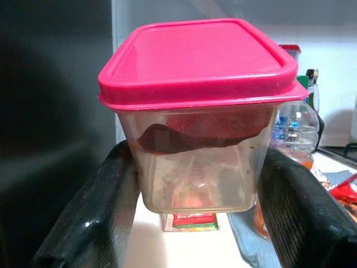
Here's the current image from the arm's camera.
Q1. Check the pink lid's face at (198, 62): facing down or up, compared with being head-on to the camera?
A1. up

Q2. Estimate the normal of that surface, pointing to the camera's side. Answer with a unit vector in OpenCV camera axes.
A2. (-0.07, -0.84, -0.55)

